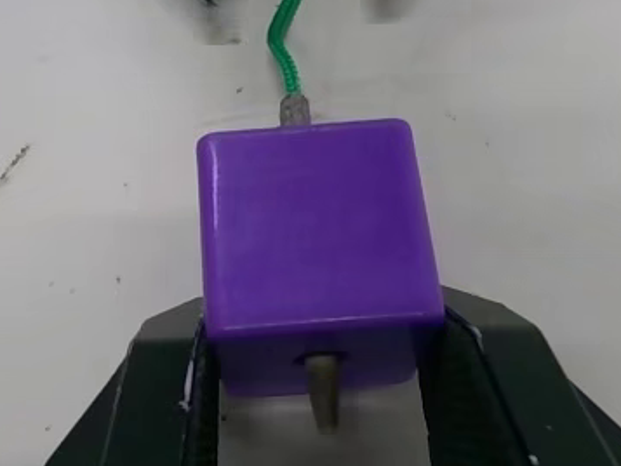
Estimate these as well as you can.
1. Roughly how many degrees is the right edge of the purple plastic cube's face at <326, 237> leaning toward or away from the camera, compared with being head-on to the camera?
away by 3 deg
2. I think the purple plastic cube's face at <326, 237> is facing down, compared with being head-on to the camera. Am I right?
no
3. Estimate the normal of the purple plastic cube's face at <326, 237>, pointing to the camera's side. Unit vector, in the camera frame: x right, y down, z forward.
x=0.03, y=-0.47, z=-0.88
